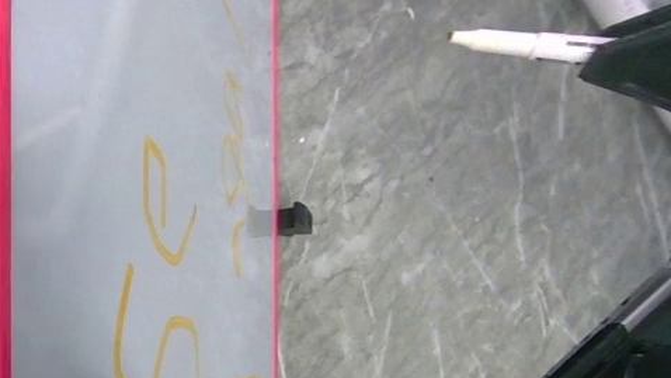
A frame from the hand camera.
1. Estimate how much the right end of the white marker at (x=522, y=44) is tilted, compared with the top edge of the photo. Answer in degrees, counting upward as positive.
-6
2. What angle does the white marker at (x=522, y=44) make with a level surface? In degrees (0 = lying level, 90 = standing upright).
38°
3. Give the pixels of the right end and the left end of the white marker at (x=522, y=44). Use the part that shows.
(x=605, y=52) and (x=449, y=37)
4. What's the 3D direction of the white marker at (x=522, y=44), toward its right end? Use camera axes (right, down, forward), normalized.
[0.96, 0.26, -0.10]
